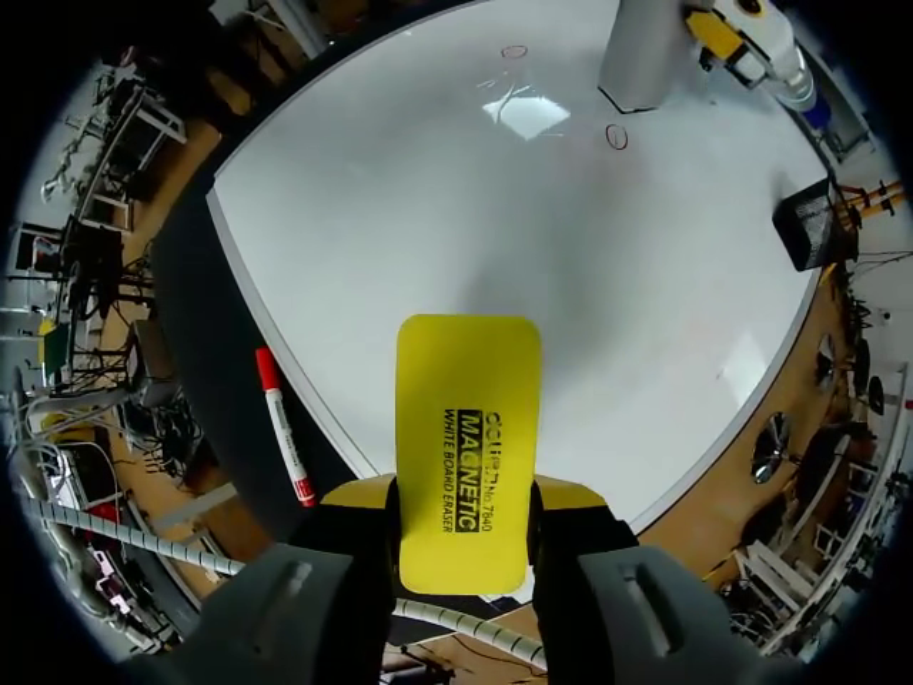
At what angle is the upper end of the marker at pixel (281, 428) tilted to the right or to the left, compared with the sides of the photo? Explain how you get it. Ends: upper (263, 347); lower (309, 506)
Result: 16° left
